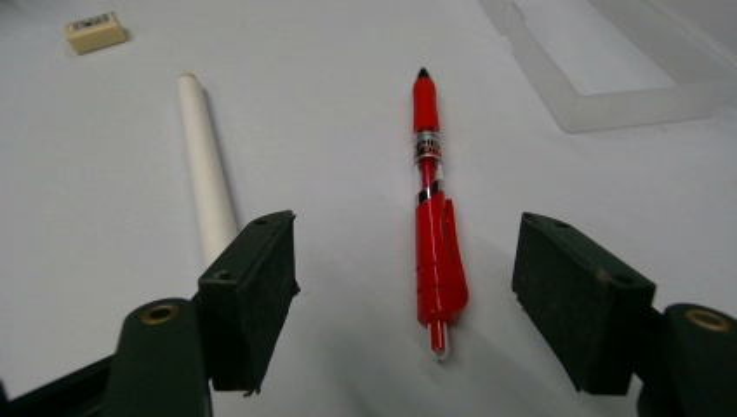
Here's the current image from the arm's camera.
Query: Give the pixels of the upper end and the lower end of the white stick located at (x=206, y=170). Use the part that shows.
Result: (x=187, y=73) and (x=225, y=261)
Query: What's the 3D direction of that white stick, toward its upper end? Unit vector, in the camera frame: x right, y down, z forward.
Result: (-0.39, -0.72, 0.58)
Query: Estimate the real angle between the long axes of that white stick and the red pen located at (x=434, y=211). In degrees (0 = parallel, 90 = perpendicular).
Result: 25°.
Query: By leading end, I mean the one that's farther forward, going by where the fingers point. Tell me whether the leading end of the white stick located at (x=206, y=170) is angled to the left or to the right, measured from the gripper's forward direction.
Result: To the left.
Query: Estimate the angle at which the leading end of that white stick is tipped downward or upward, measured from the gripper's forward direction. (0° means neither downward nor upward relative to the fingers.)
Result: 33° upward.
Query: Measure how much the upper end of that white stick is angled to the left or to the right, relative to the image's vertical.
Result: 12° to the left.
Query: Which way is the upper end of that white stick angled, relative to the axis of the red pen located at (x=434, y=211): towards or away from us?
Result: Away from us.
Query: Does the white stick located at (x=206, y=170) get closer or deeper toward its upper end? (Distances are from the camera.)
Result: Deeper.
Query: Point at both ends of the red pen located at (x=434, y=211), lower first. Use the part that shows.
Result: (x=446, y=357) and (x=421, y=68)
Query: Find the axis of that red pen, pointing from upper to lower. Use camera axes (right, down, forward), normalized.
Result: (-0.04, 0.78, -0.63)
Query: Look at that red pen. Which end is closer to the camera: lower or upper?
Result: The lower end.
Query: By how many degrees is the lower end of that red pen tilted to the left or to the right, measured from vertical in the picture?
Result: 5° to the right.
